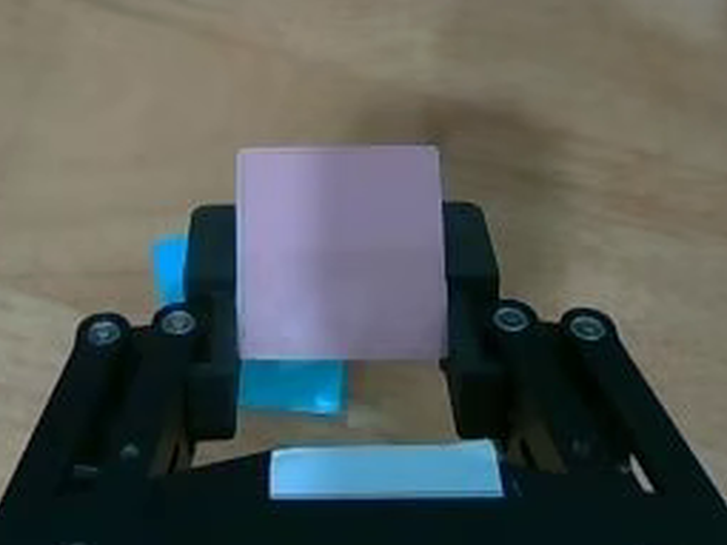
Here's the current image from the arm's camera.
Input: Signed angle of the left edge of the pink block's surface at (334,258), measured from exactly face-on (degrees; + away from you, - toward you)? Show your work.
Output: Normal (right, down, forward): [0.05, -0.07, -1.00]
Result: -1
